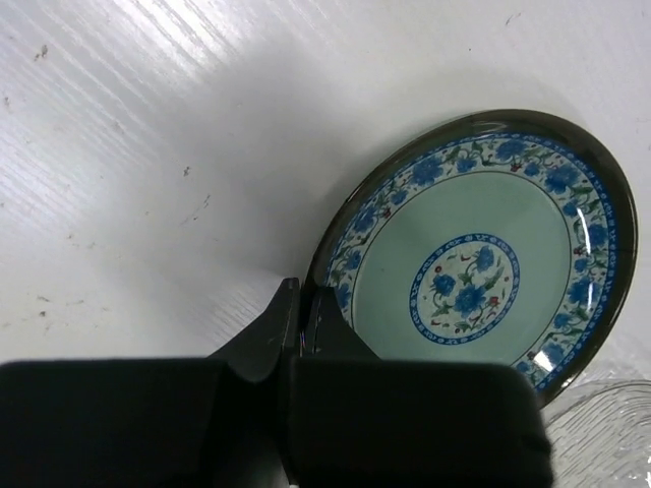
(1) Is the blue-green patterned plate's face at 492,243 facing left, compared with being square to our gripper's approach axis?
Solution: Nope.
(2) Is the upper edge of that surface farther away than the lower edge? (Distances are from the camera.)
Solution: Nope.
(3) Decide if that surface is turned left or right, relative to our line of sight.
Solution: Right.
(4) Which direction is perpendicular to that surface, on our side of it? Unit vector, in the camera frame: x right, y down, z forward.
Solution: [0.20, 0.34, -0.92]
